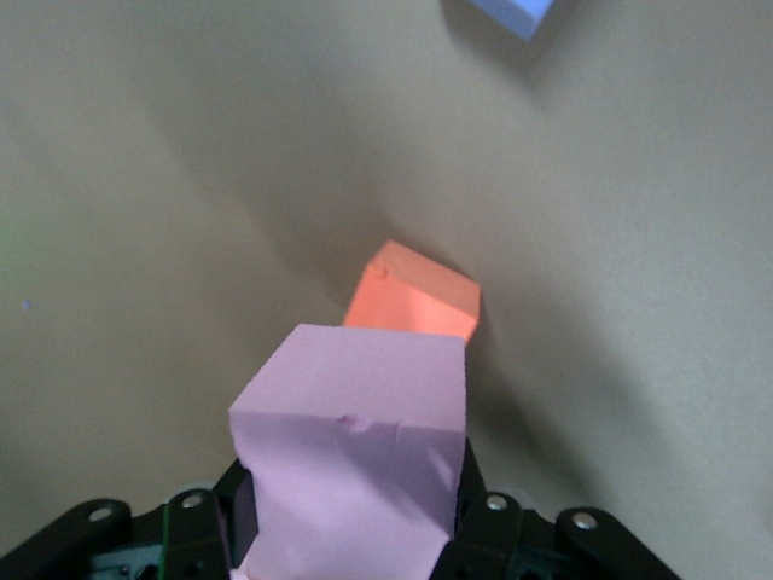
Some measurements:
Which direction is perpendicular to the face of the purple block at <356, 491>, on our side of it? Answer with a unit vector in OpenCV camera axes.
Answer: x=-0.18, y=0.29, z=-0.94
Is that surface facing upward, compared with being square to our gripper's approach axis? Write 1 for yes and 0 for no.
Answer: 0
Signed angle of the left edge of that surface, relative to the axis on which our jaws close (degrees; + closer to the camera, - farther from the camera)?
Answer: -10
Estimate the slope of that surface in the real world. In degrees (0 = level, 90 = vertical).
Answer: 2 deg
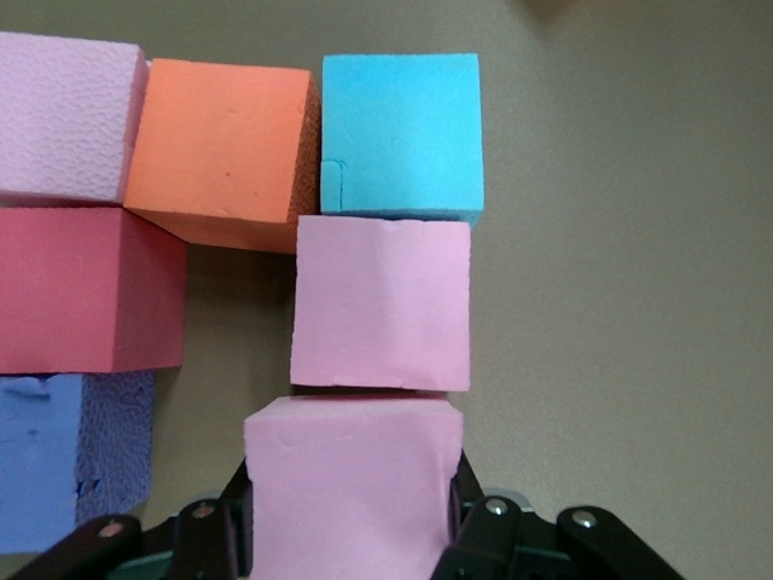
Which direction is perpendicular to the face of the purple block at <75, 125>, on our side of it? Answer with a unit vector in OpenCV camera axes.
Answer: x=0.04, y=-0.12, z=-0.99
